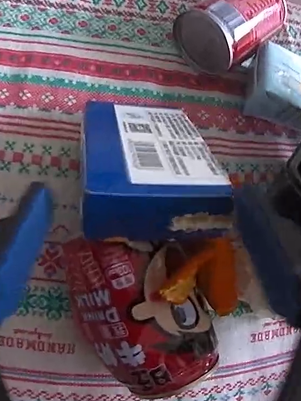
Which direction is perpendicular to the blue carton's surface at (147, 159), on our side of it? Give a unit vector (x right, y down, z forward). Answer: [0.14, -0.76, -0.63]
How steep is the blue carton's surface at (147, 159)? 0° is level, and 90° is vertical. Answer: 38 deg
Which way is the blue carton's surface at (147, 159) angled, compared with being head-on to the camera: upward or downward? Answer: up
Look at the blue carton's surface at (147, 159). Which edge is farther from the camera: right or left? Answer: right
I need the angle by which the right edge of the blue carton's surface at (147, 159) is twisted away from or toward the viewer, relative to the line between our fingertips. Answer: away by 7 deg
